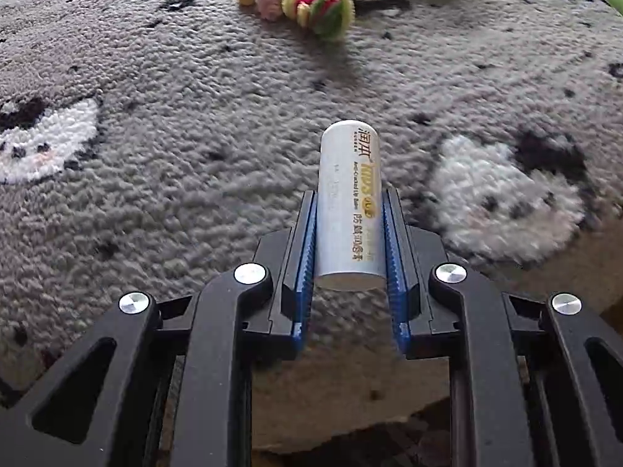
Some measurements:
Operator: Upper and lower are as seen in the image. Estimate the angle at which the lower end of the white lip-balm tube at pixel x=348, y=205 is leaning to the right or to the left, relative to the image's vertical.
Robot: To the left by 2°.
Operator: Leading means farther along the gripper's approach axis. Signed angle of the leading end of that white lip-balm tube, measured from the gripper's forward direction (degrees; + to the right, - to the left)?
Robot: 2
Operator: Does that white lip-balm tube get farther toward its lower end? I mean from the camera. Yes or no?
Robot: No.
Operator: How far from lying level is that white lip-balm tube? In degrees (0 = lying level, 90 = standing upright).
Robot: 1°.
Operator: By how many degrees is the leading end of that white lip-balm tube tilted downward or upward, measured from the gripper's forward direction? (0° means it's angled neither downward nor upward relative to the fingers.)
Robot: Upward by 30°.
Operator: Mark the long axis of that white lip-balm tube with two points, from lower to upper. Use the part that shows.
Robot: x=345, y=291 and x=351, y=120
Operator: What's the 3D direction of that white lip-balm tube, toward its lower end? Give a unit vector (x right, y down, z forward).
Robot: x=-0.08, y=0.90, z=-0.42
